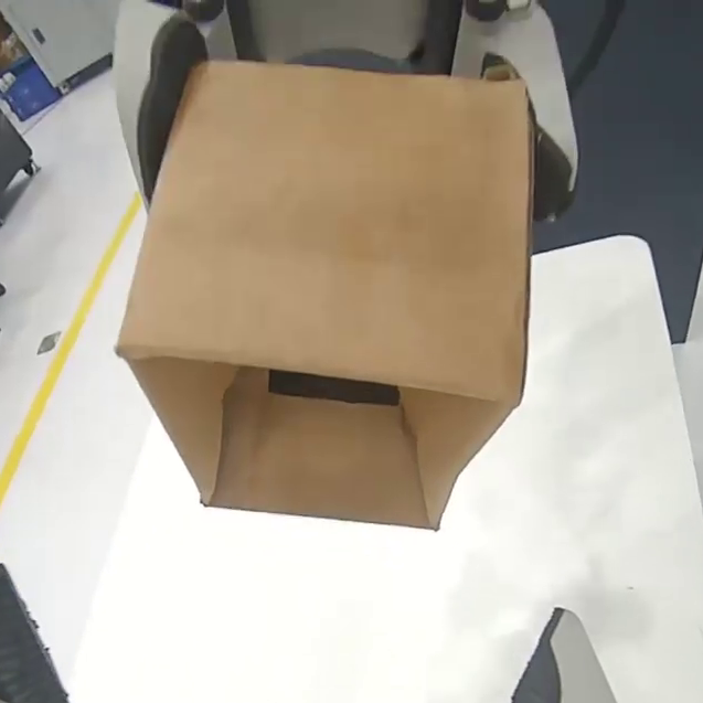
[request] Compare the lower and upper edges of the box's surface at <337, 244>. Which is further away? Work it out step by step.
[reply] Normal (right, down, forward): [0.09, -0.59, -0.80]
Result: Upper.
